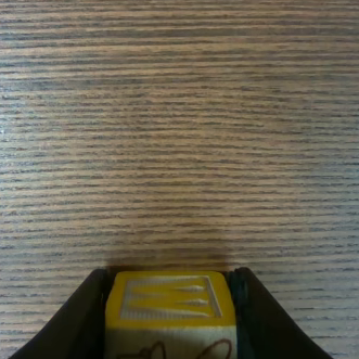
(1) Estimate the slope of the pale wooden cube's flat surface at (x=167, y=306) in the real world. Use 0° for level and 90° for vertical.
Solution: 89°
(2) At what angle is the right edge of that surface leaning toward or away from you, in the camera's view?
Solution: 2° toward me
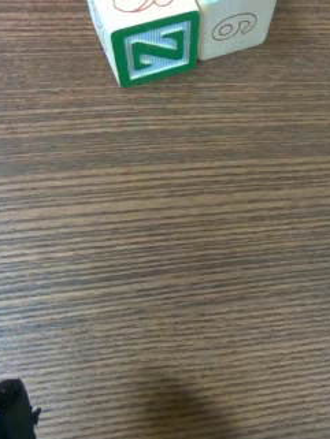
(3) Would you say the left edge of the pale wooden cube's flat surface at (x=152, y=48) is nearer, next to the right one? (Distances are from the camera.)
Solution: Yes
